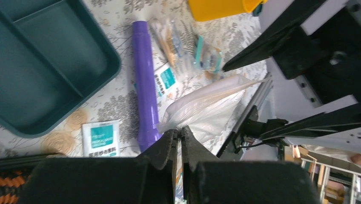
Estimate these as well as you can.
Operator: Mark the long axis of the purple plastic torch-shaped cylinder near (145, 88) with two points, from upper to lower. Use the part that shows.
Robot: (140, 21) and (151, 150)
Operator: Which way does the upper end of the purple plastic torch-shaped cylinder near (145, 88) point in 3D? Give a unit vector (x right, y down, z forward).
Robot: x=-0.06, y=-0.99, z=-0.11
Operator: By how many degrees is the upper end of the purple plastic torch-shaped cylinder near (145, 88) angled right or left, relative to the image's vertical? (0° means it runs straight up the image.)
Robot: 5° left
